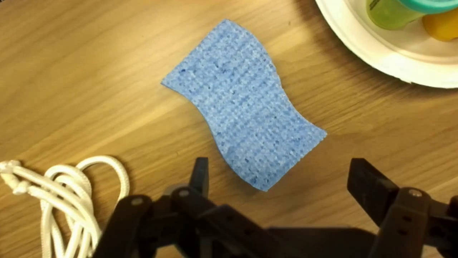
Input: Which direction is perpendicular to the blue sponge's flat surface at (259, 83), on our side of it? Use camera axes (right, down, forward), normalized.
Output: [-0.01, 0.14, -0.99]
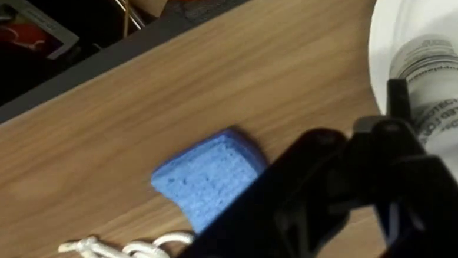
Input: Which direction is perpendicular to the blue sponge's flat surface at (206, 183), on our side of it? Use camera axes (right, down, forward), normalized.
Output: [-0.20, 0.52, -0.83]
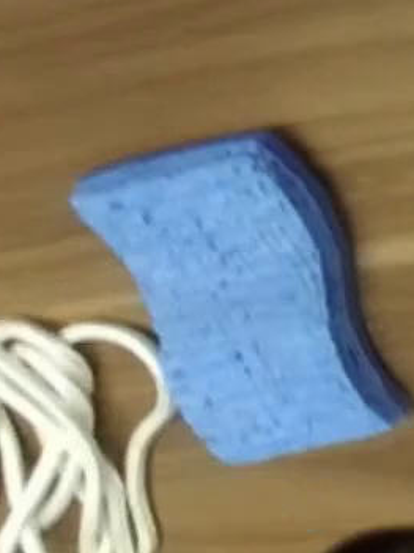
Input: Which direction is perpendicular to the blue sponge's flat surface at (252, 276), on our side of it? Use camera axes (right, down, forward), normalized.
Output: [-0.42, 0.51, -0.75]
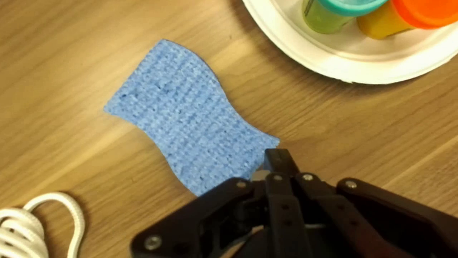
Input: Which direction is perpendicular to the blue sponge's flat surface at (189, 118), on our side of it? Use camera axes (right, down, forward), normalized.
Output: [0.04, 0.01, -1.00]
